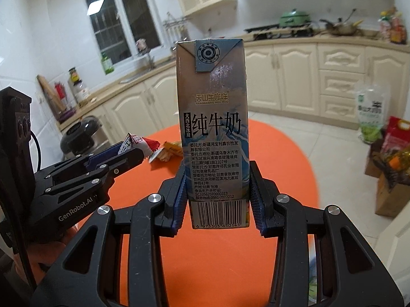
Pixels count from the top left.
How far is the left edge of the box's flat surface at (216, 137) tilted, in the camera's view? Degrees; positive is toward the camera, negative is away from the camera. 0
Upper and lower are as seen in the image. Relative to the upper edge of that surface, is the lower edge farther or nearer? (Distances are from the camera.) farther
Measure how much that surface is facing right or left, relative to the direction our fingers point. 0°
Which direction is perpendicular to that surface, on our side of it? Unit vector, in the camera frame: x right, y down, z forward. x=-0.07, y=0.27, z=-0.96
